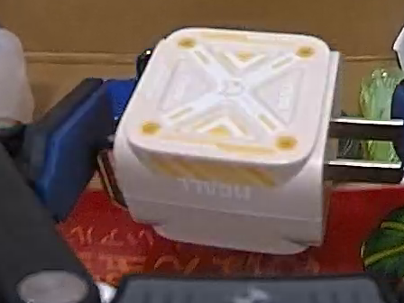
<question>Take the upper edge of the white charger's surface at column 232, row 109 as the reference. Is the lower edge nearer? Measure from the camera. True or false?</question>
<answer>True</answer>
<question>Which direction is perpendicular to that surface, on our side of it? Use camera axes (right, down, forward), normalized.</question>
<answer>(-0.08, -0.63, -0.77)</answer>
